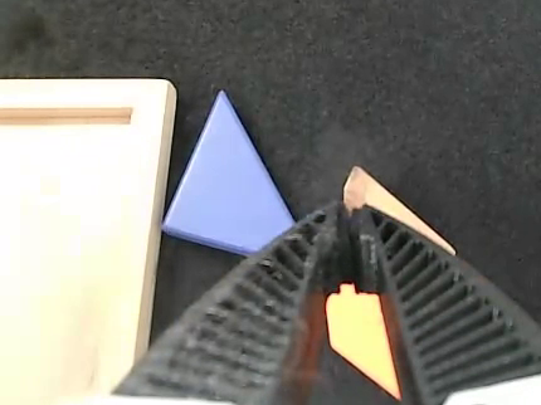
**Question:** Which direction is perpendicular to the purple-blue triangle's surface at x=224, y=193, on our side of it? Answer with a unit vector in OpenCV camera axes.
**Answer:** [-0.17, -0.28, -0.94]

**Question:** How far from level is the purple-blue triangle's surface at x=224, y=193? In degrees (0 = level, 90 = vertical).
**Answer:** 1°

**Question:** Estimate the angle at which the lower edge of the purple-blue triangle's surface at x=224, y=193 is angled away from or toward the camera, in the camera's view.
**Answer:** Toward by 18°

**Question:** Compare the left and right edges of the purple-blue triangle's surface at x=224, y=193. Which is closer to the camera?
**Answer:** Right

